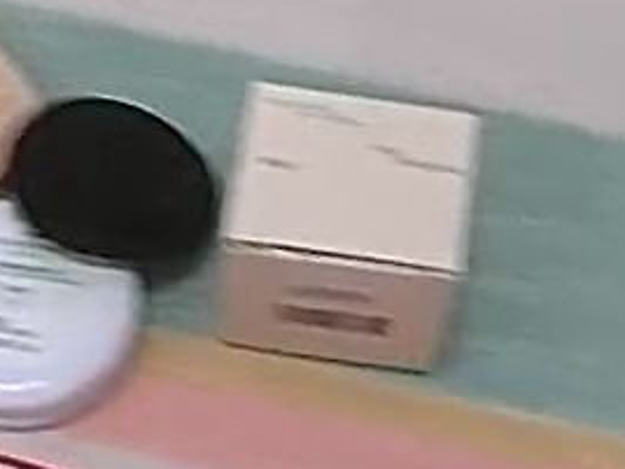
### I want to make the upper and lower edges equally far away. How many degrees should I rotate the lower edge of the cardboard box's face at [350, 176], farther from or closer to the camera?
Turn it 31° farther from the camera

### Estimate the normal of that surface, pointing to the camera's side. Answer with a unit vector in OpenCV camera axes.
[0.05, -0.48, -0.88]

